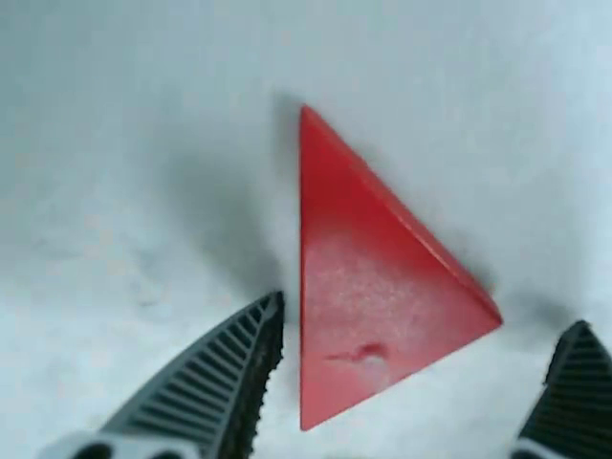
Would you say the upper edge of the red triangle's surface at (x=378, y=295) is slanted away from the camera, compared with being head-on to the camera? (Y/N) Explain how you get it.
Normal (right, down, forward): (-0.13, 0.47, -0.87)
Result: N

